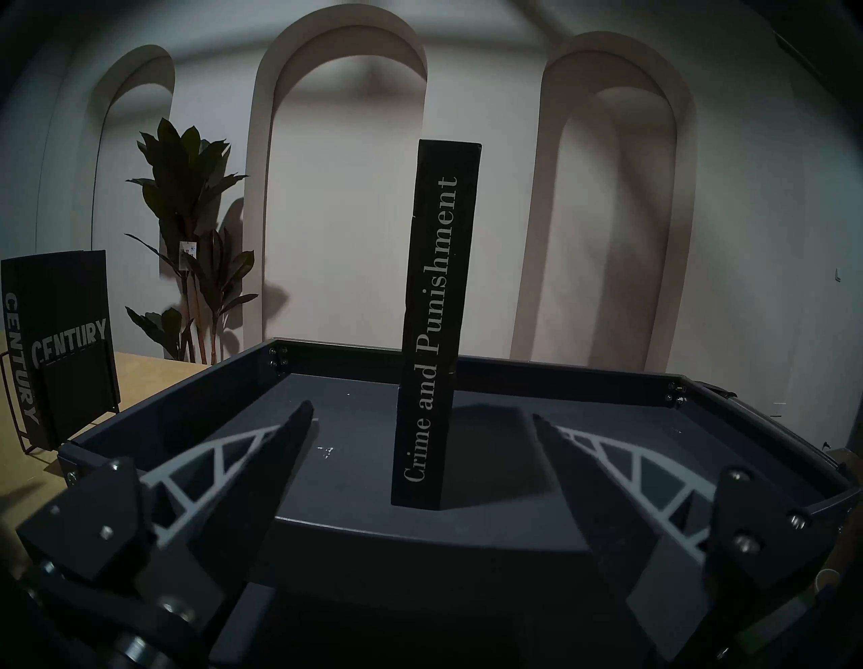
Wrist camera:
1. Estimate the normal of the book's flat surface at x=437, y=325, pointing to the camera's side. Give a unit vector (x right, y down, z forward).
[-0.11, 0.21, -0.97]
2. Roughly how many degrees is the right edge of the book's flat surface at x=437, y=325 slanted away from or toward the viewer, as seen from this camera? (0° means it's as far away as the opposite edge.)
Toward the viewer by 5°
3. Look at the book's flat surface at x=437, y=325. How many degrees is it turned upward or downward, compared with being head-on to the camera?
Downward by 11°
